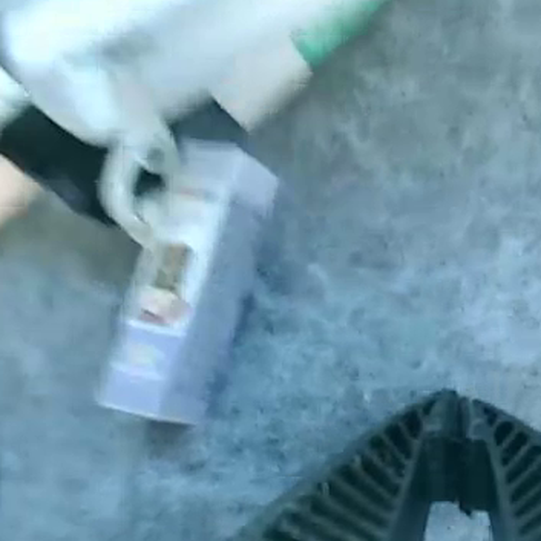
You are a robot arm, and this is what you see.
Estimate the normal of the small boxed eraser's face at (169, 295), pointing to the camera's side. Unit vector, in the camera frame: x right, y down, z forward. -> [-0.52, -0.27, -0.81]
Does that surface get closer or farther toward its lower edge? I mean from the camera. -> closer
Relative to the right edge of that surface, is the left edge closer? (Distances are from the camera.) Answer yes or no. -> no
